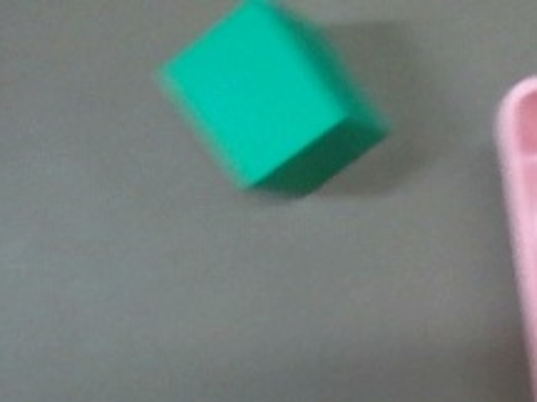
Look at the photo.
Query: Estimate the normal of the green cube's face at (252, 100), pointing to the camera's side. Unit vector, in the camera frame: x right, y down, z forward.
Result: x=-0.41, y=0.05, z=-0.91
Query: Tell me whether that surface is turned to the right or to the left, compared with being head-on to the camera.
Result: to the left
